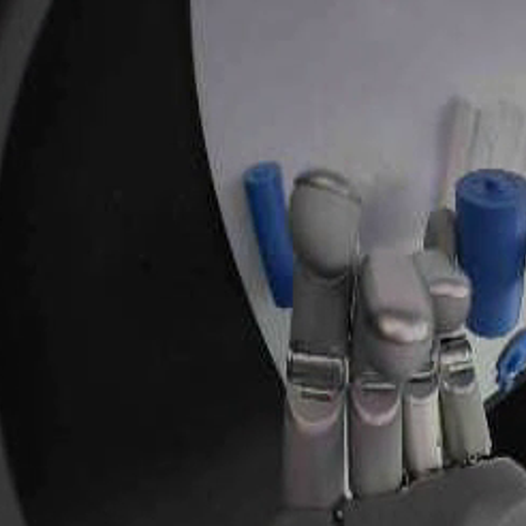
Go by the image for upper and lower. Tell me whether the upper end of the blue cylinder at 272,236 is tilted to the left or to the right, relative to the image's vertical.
to the left
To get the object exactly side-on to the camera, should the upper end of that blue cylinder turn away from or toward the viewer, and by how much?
turn it away from the viewer by 34 degrees
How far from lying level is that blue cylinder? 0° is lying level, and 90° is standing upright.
3 degrees
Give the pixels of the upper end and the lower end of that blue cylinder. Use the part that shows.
260,162 and 288,307
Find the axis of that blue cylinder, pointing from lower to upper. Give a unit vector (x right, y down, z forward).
x=-0.25, y=-0.77, z=-0.59
